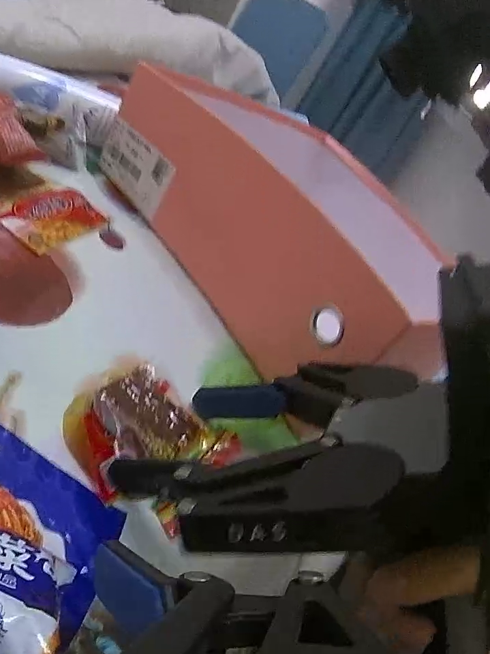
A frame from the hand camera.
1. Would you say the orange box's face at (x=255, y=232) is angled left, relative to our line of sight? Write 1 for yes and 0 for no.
1
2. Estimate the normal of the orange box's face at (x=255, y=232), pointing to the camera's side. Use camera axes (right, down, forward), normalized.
(-0.62, 0.07, -0.78)
